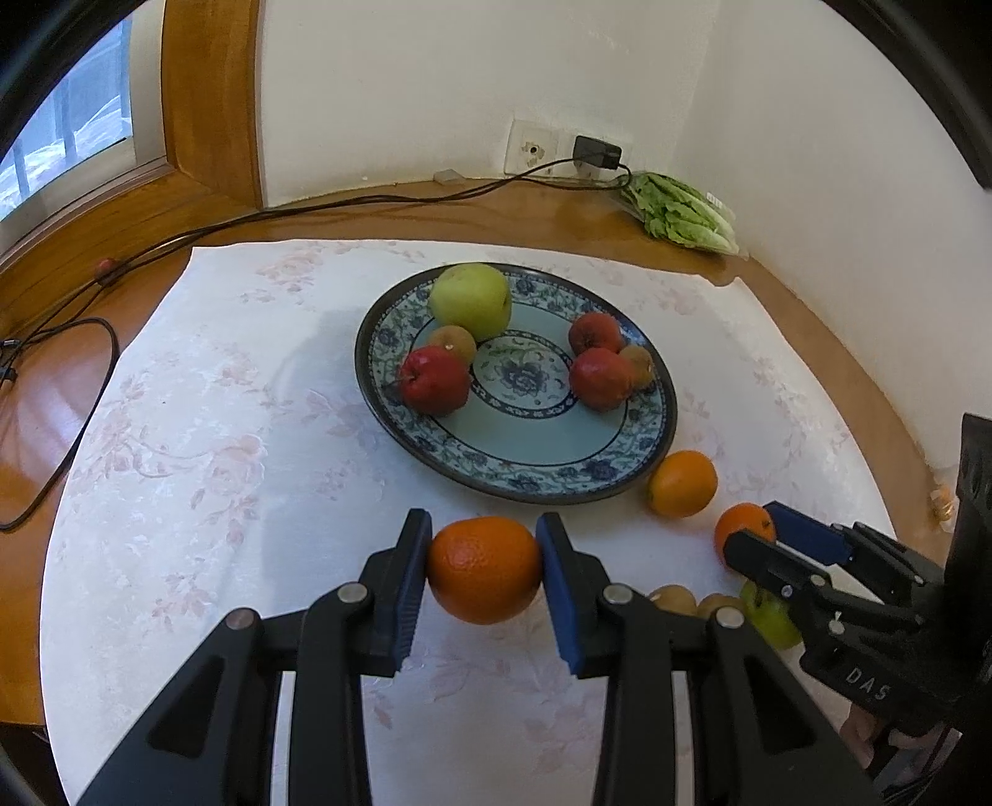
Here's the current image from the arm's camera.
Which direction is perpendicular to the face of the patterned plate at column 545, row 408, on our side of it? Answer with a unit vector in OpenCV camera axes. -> (0.18, -0.64, -0.74)
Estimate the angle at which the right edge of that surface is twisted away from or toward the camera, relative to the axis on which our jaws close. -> 8 degrees away
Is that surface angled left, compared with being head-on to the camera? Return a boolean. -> false
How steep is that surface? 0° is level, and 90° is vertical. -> 1 degree
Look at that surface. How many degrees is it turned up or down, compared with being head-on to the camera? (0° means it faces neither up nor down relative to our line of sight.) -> 41 degrees up
